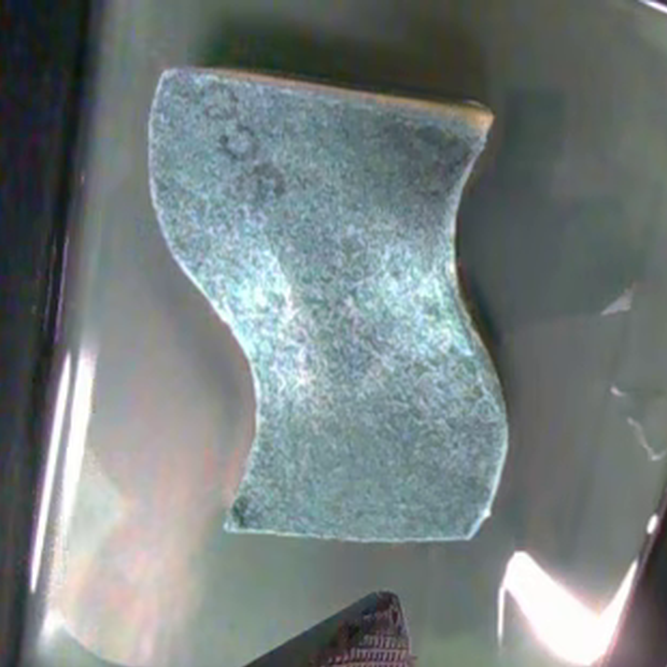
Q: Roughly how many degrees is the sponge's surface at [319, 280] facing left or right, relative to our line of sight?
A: 12° left.
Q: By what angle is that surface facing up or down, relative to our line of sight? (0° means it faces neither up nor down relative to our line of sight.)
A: 13° down.
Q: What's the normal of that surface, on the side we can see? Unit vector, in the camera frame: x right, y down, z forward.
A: [-0.18, 0.28, -0.94]
